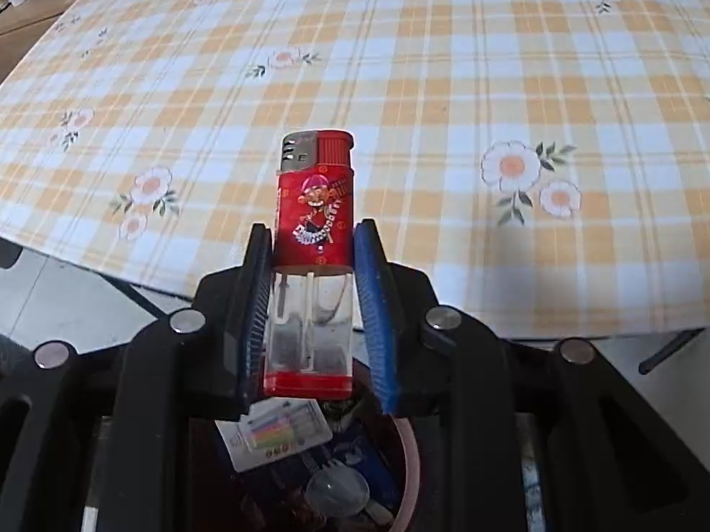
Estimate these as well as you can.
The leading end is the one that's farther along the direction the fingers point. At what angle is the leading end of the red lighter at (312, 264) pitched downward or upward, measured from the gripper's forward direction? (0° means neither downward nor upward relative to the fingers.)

48° up

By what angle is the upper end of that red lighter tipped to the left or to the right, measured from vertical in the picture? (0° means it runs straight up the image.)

4° right

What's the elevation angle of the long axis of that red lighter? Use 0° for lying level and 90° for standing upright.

15°

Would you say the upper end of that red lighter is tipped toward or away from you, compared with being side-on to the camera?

away

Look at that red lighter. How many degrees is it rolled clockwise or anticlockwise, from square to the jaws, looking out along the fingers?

4° clockwise

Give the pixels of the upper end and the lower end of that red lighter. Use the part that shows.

(320, 129) and (304, 397)

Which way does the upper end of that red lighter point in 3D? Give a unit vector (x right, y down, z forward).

x=0.03, y=-0.99, z=0.17

